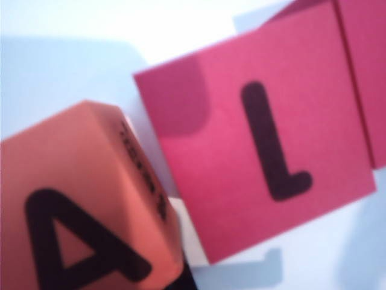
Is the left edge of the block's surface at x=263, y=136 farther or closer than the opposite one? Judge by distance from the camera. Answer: closer
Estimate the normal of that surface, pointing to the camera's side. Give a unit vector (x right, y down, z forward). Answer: (0.13, 0.15, -0.98)
